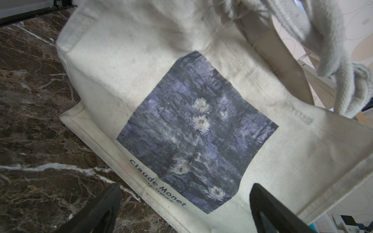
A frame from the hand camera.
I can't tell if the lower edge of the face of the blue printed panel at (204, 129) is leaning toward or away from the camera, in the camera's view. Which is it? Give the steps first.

Normal (right, down, forward): (0.01, 0.10, -0.99)
Result: Away.

